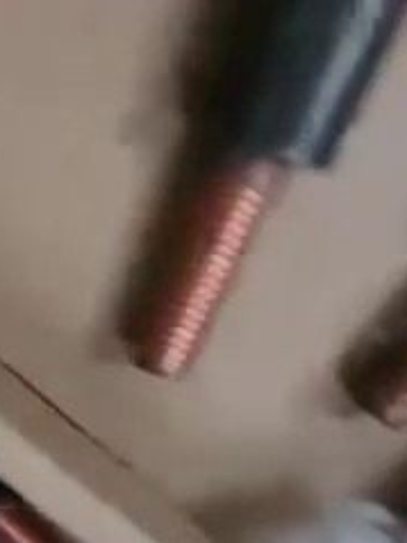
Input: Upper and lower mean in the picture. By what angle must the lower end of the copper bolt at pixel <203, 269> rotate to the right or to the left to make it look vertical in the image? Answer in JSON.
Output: {"turn": "right", "degrees": 24}
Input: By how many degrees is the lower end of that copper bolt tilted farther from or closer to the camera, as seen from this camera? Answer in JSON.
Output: {"direction": "farther", "degrees": 1}
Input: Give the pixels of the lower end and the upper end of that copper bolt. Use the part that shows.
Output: <157, 374> and <254, 155>
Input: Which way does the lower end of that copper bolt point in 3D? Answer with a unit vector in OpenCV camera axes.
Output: [-0.36, 0.93, 0.02]
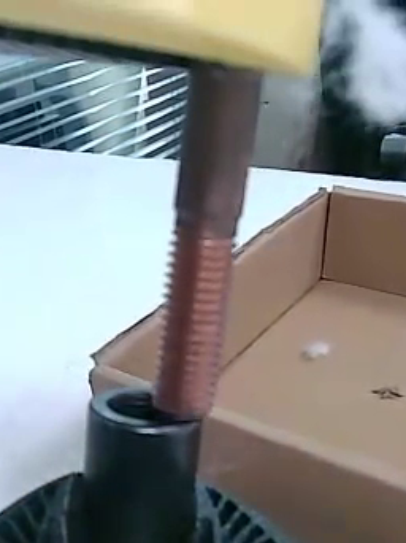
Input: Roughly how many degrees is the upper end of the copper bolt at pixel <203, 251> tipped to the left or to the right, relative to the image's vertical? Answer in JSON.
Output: {"direction": "right", "degrees": 6}
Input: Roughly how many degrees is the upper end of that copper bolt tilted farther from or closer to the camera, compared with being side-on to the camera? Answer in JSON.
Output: {"direction": "closer", "degrees": 10}
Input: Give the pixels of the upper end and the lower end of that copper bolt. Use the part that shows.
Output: <224, 66> and <185, 419>
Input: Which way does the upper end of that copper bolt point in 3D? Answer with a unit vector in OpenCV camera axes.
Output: [0.11, -0.97, -0.20]
